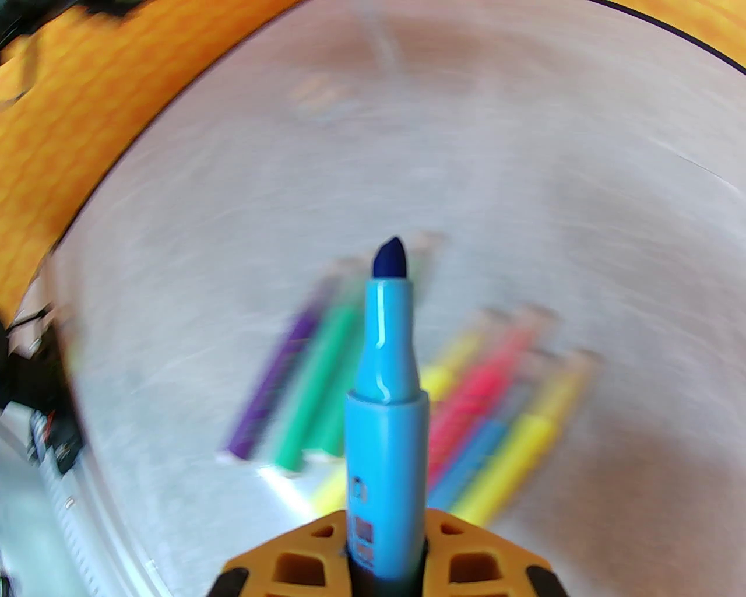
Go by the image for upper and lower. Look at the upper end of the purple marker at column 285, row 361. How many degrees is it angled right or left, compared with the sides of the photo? 28 deg right
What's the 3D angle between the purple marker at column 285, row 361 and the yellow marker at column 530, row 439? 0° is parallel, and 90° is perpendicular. 15 deg
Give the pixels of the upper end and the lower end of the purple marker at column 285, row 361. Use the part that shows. column 345, row 256 and column 230, row 467
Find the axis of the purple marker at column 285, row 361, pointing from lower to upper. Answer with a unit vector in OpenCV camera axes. x=0.44, y=-0.83, z=0.33
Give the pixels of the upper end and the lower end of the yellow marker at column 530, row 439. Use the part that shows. column 587, row 349 and column 465, row 523
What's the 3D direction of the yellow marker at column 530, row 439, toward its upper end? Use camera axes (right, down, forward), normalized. x=0.66, y=-0.69, z=0.30
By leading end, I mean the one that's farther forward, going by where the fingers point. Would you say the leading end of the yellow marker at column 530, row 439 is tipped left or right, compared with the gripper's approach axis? right
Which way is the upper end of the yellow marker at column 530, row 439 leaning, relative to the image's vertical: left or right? right
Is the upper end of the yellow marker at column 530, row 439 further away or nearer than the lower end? further away
